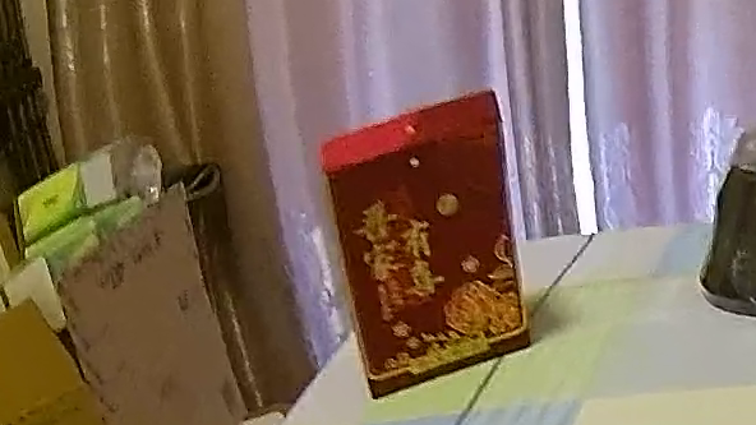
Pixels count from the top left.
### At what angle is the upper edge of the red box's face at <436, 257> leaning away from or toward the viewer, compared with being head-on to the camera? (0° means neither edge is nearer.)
15° toward the viewer.

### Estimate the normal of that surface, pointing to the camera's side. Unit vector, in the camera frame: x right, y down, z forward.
[0.03, 0.21, -0.98]

